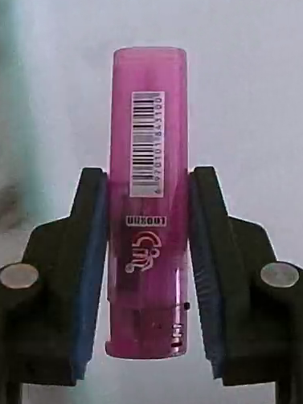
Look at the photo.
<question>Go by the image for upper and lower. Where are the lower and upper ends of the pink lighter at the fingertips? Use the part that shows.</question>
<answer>(140,358) and (153,47)</answer>
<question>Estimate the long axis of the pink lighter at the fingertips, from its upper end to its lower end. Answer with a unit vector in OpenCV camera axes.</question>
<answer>x=-0.04, y=1.00, z=-0.05</answer>
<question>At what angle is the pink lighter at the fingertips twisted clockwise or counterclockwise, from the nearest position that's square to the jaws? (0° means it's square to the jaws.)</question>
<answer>Clockwise by 3 deg</answer>
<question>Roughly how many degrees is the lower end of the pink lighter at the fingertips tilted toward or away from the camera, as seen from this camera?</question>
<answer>Toward the camera by 3 deg</answer>
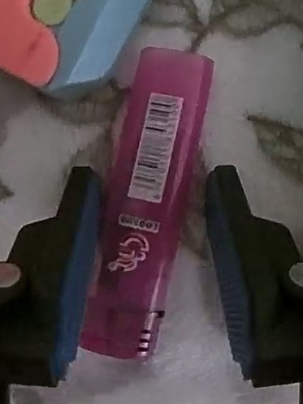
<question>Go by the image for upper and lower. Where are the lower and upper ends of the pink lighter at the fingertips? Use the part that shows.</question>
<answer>(118,357) and (173,49)</answer>
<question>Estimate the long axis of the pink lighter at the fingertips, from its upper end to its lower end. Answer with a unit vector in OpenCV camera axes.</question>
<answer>x=-0.17, y=0.98, z=-0.01</answer>
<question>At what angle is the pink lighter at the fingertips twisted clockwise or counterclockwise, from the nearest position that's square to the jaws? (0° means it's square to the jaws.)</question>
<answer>Clockwise by 12 deg</answer>
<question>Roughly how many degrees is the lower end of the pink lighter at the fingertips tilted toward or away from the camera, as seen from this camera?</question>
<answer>0 deg</answer>
